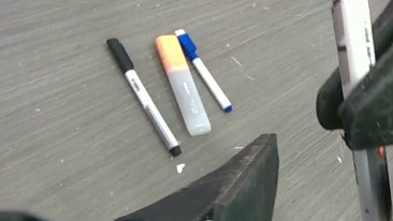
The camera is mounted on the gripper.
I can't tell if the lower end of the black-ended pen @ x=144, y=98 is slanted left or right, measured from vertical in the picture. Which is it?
Right
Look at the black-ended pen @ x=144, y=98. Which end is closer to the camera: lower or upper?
The lower end
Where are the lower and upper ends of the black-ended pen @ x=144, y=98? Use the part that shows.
x=178, y=155 and x=110, y=38
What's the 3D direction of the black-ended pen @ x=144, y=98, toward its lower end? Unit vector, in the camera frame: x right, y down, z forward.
(0.48, 0.81, -0.34)
